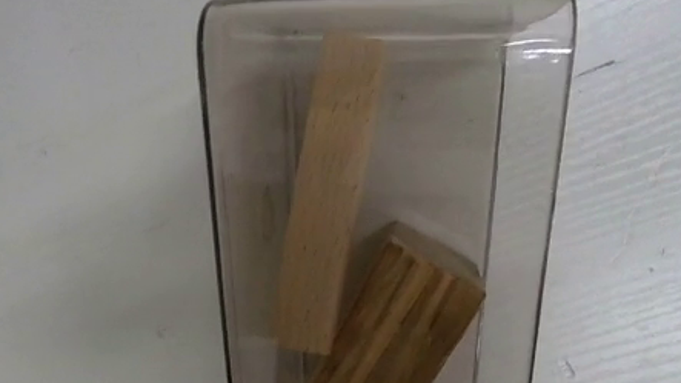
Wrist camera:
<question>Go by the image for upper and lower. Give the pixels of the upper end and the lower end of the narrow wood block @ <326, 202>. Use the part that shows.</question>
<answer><356, 35> and <299, 350></answer>
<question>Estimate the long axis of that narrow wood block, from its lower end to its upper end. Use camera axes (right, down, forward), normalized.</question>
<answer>(0.19, -0.98, -0.02)</answer>
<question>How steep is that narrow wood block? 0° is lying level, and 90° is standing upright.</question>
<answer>9°</answer>
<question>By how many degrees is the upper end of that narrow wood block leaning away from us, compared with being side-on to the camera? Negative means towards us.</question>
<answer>-2</answer>
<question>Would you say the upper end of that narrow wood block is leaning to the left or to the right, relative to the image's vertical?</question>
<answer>right</answer>
